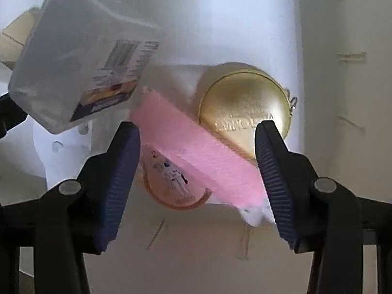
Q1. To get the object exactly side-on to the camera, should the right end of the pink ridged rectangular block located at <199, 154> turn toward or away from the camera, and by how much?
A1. Turn it 5° toward the camera.

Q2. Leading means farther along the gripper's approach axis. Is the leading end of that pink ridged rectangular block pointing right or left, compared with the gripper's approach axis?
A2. Left.

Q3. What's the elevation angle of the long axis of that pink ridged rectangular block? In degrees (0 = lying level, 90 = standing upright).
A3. 2°.

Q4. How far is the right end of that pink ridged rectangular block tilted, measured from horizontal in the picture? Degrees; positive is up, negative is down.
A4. -39

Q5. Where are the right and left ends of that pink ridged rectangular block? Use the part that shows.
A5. <263, 203> and <137, 102>

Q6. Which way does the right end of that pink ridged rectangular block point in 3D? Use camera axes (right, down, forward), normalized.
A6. x=0.77, y=0.64, z=0.05

